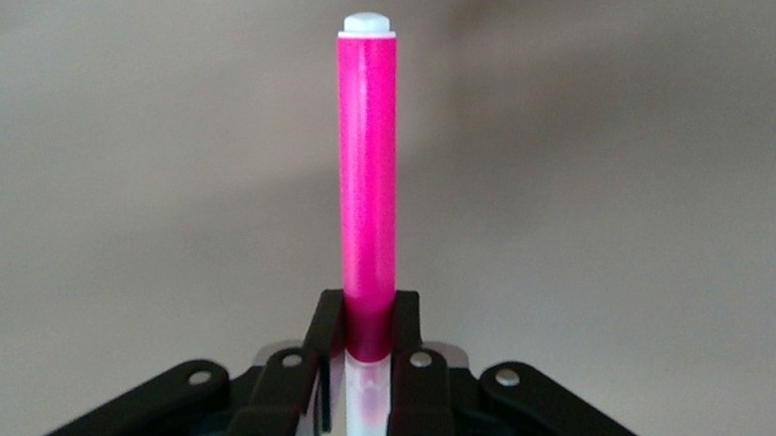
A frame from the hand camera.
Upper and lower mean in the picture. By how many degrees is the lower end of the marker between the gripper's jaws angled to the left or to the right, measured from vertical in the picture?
0°.
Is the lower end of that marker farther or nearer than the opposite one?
Farther.
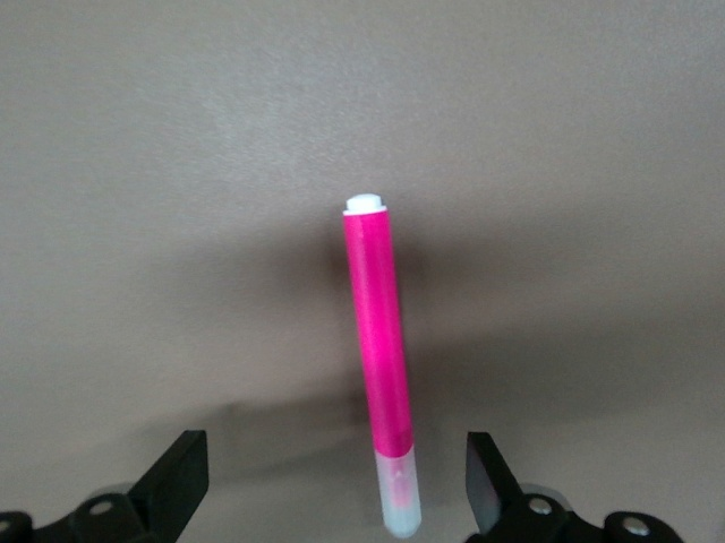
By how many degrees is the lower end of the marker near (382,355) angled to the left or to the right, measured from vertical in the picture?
Right by 7°.
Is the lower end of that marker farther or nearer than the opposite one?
Farther.
